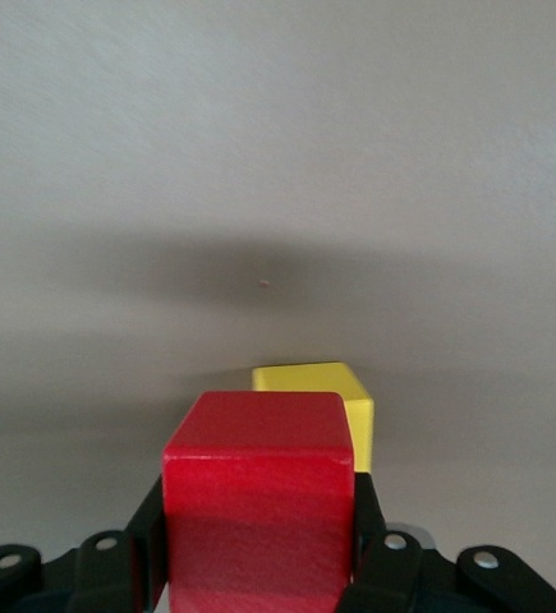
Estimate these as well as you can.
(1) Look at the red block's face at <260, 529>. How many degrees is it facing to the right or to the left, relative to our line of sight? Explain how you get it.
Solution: Normal (right, down, forward): [-0.04, 0.10, -0.99]
Result: to the left by 5°
